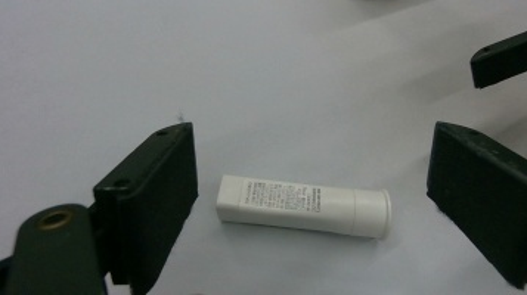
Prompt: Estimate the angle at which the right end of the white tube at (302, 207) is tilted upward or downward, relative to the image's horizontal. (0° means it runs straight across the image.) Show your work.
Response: Ends: right (390, 217); left (217, 197)
Result: downward by 7°

